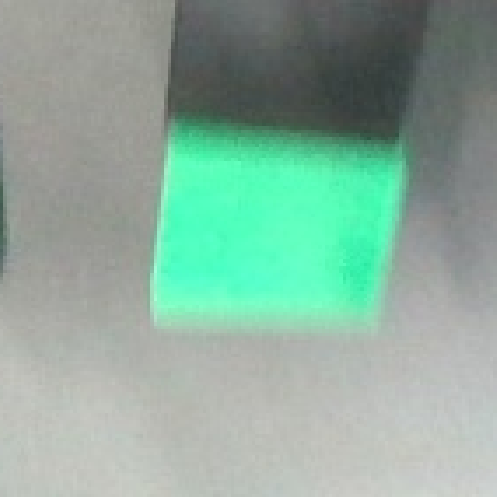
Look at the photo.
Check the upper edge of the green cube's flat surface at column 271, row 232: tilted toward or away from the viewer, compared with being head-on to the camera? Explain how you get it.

Normal (right, down, forward): (-0.05, 0.69, -0.73)
Result: Toward

